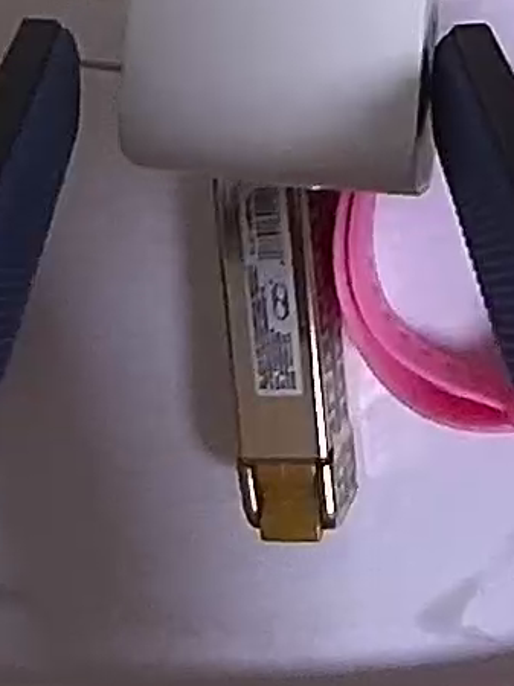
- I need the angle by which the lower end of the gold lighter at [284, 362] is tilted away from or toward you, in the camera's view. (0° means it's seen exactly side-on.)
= Away by 17 degrees
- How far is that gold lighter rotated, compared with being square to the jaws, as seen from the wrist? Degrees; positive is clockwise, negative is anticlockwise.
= -5
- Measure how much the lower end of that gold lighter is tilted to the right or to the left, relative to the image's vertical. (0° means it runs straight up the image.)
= Right by 5 degrees
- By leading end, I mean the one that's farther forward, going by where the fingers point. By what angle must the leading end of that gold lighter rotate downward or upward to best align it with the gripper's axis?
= Turn it down by 57 degrees
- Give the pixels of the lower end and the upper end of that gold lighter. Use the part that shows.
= [299, 541] and [269, 179]
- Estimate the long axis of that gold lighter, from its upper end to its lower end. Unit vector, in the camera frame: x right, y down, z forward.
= x=0.08, y=0.96, z=0.27
